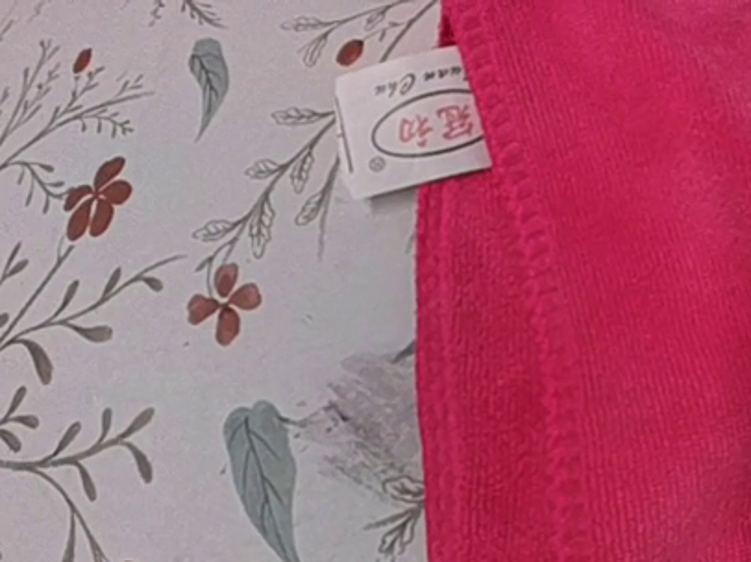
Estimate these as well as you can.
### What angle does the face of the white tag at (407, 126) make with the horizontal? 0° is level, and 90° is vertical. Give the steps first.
Normal (right, down, forward): x=-0.25, y=-0.31, z=-0.92
Up: x=-0.18, y=-0.40, z=-0.90
Result: 7 degrees

